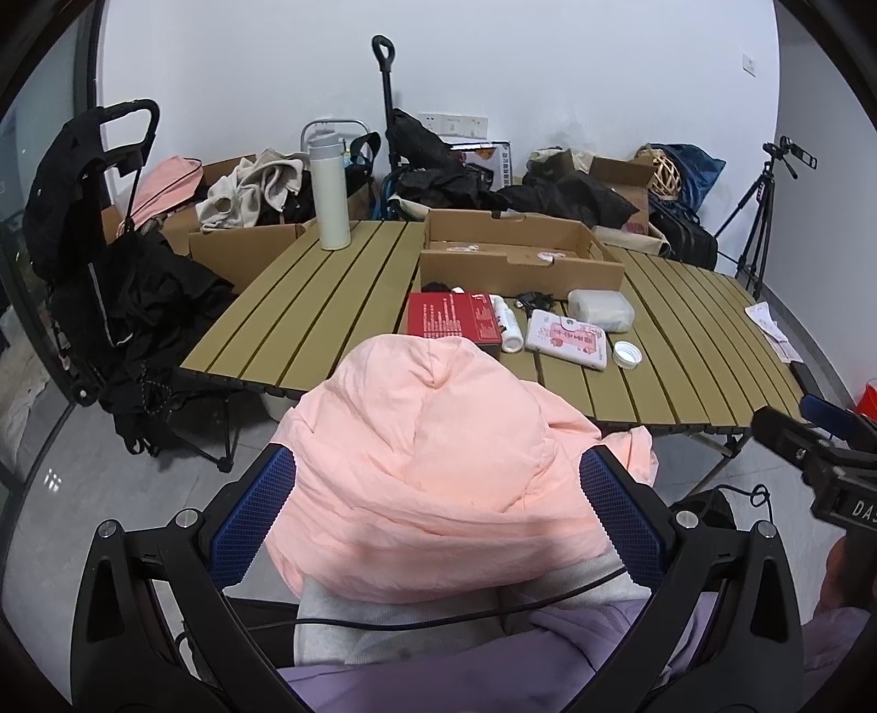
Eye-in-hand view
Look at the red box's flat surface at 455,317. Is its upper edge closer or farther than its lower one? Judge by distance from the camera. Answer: farther
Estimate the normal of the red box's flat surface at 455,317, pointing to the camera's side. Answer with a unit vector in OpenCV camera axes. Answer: [0.03, -0.74, -0.67]
